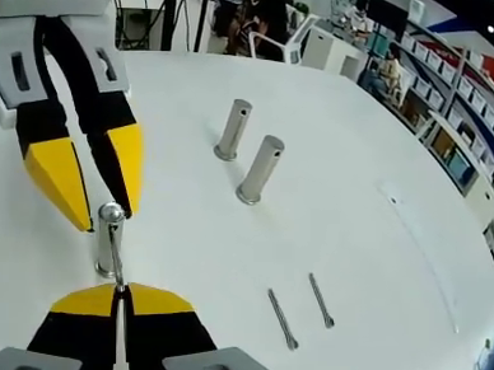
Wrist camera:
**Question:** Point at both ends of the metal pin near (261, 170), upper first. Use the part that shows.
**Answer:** (277, 138) and (243, 201)

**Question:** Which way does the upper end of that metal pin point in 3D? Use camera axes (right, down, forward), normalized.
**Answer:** x=0.39, y=-0.70, z=-0.60

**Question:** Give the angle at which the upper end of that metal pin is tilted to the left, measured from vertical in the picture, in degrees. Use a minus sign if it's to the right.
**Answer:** -28

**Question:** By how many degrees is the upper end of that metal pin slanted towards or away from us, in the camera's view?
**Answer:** 33 degrees towards us.

